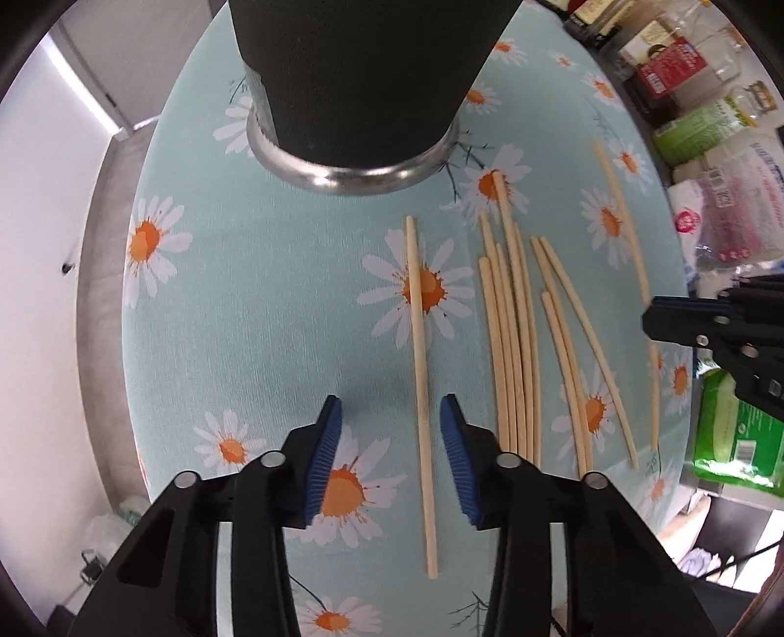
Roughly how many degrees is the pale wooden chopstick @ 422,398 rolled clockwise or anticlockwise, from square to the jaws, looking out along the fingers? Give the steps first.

Ends: upper 408,216; lower 431,578
Axis, lower to upper (right, down, forward): [-0.07, -0.99, 0.07]
Fingers: [0.00, -0.23, 0.97]
Result: 5 degrees anticlockwise

